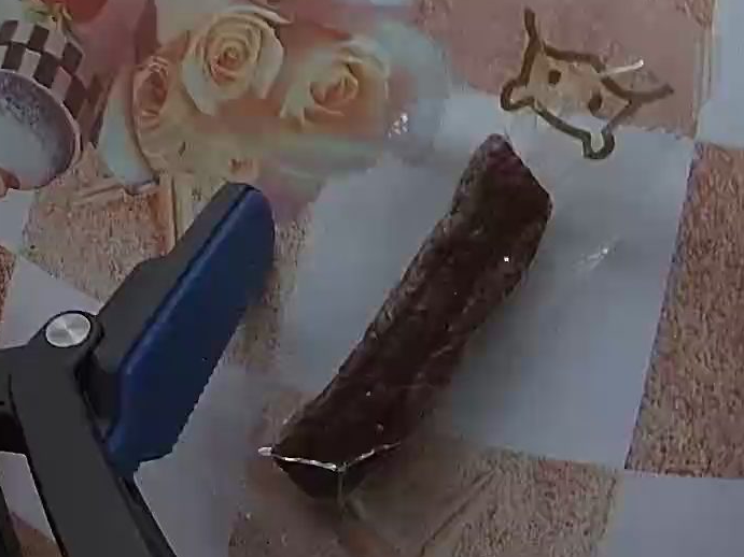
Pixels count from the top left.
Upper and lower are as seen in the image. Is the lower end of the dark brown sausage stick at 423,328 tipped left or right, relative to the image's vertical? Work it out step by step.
Ends: lower 305,491; upper 538,159
Result: left

